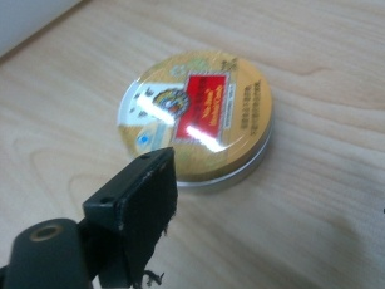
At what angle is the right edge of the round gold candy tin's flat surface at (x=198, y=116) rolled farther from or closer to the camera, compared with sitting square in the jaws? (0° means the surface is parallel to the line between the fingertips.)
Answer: Closer to the camera by 3 degrees
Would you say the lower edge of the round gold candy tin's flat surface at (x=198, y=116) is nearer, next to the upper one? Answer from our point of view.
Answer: Yes
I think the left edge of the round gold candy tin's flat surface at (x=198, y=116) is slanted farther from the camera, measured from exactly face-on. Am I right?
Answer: Yes
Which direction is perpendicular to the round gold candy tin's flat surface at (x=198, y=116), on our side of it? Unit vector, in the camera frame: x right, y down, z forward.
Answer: [-0.23, -0.50, -0.84]
